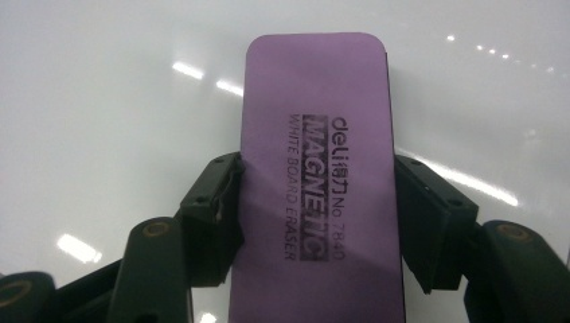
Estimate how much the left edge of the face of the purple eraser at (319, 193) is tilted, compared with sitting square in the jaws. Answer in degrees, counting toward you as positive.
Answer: -5
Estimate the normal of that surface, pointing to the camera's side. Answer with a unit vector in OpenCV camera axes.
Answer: [-0.08, -0.21, -0.97]
